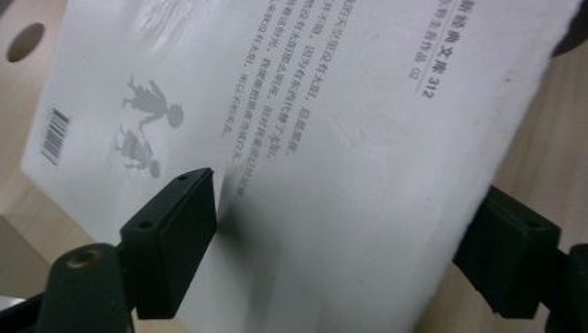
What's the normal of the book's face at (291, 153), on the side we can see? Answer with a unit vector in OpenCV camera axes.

x=-0.42, y=-0.08, z=-0.90

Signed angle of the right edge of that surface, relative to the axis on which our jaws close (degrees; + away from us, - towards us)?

-25

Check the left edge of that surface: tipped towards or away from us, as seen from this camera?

away

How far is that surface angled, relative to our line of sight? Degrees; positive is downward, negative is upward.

-7

